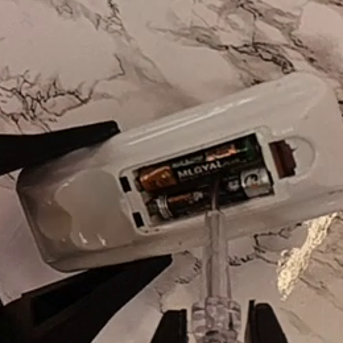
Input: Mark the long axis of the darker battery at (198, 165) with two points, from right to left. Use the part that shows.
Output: (259, 147) and (137, 183)
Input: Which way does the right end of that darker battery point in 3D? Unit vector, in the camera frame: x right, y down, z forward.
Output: x=0.87, y=-0.26, z=-0.41
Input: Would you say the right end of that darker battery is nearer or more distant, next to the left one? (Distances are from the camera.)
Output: Nearer
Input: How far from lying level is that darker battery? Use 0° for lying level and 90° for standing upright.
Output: 17°
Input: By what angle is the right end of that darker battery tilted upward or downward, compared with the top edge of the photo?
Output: 17° up
